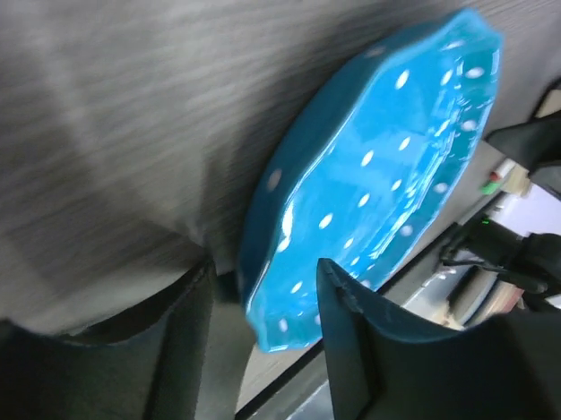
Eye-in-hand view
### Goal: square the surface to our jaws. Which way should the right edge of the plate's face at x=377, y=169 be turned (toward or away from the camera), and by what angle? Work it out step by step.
Normal (right, down, forward): (0.64, 0.51, -0.57)
Line between the fingertips: (1.00, 0.00, 0.03)
Result: turn it 39 degrees toward the camera

